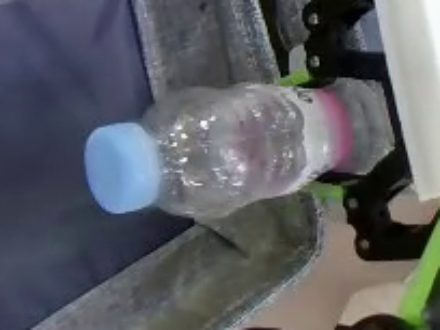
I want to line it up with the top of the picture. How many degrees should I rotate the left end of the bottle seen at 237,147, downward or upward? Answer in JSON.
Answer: {"turn": "up", "degrees": 13}
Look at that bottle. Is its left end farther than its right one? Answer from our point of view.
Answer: no
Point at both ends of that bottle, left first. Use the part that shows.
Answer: 87,180 and 387,113
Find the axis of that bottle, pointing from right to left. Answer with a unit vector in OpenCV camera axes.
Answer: [-0.86, 0.21, -0.47]
